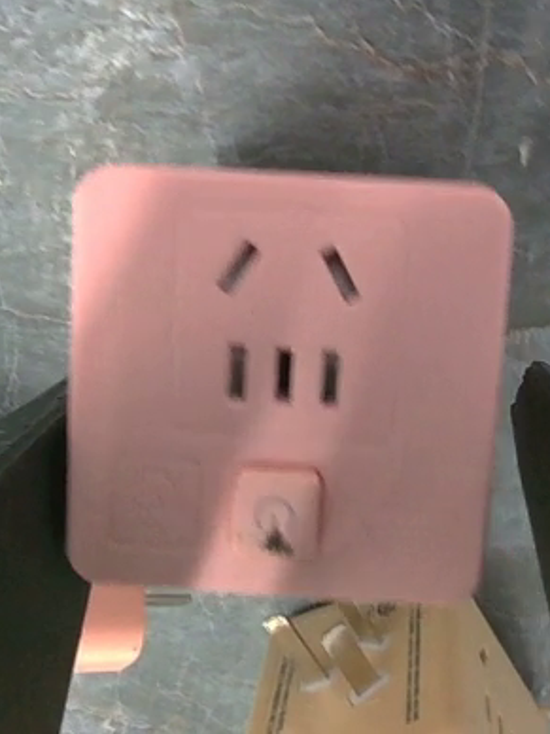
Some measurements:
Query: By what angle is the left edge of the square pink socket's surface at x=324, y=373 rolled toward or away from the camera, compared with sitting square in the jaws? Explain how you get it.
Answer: Normal (right, down, forward): (-0.10, 0.23, -0.97)
Line between the fingertips: (1.00, 0.00, -0.06)
Result: Away by 2 degrees
